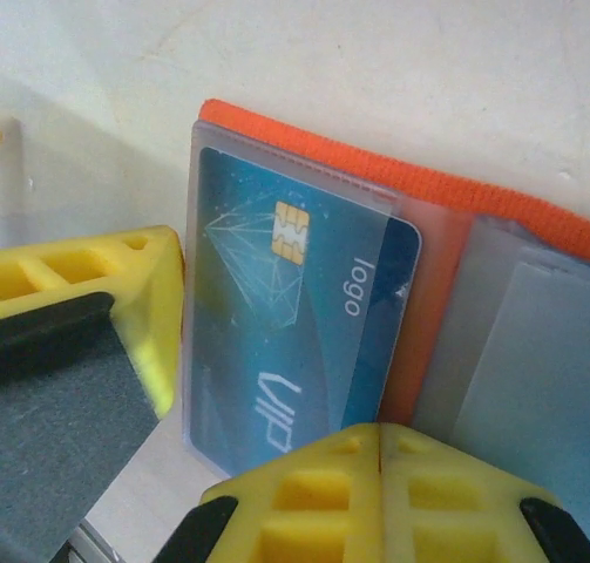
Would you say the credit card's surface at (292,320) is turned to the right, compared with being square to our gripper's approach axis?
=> no
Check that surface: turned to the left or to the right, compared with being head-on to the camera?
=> left
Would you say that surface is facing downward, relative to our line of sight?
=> yes
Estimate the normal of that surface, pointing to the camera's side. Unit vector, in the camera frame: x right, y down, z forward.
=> [-0.67, 0.28, -0.69]
